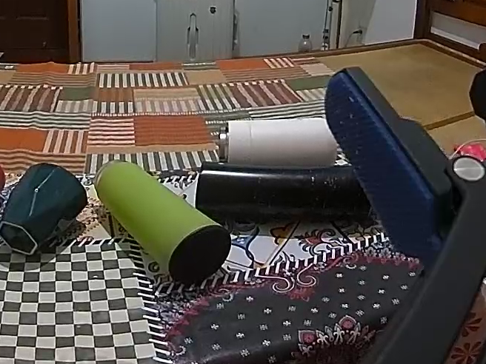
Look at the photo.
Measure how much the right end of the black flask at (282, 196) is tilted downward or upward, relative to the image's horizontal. 2 degrees upward.
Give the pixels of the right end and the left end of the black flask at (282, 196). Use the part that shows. (371, 189) and (193, 196)
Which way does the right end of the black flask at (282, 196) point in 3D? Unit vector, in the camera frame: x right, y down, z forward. x=1.00, y=0.02, z=-0.06
